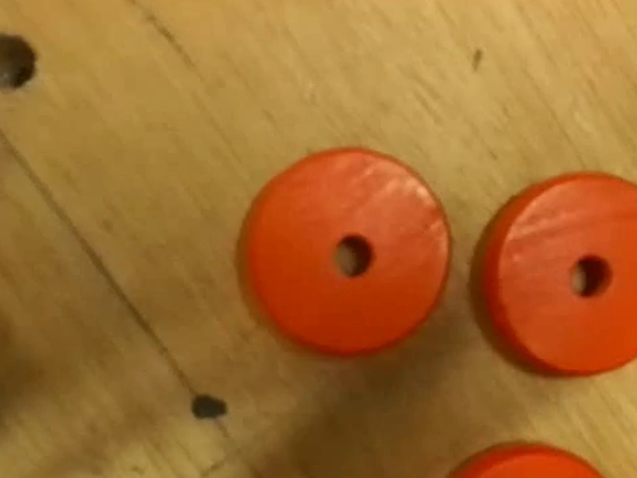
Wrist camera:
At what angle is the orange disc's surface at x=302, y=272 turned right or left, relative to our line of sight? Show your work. Normal (right, down, forward): (0.07, -0.06, -1.00)
Result: Right by 3 degrees.
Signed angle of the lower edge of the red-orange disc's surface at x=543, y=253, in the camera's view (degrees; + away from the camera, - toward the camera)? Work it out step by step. Normal (right, down, forward): (0.07, -0.08, -0.99)
Result: -3
